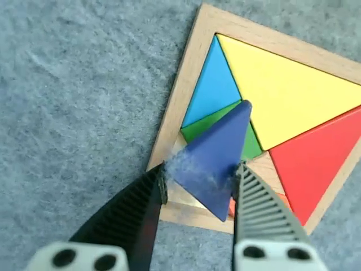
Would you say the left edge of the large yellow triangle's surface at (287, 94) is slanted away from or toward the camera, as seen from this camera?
toward
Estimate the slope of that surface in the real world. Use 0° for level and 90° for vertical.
1°
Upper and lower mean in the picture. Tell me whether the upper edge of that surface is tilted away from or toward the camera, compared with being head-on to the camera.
toward
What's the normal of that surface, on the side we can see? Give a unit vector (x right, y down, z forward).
(0.10, 0.34, -0.94)
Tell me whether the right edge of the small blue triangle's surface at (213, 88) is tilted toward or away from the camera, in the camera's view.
away
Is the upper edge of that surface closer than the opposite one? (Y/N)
Y
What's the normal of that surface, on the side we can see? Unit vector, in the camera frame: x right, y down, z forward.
(0.07, 0.34, -0.94)
